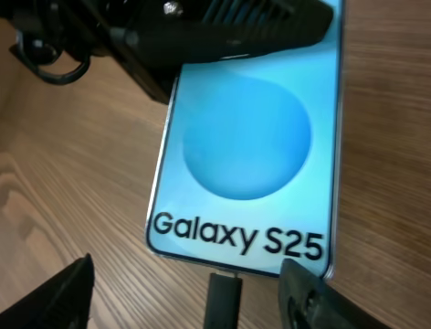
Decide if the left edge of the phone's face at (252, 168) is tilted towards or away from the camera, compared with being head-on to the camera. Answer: away from the camera
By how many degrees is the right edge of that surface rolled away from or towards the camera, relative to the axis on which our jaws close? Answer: 21 degrees towards the camera
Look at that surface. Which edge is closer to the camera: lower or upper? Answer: the lower edge
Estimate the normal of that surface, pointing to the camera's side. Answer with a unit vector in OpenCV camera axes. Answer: x=-0.27, y=-0.30, z=-0.91
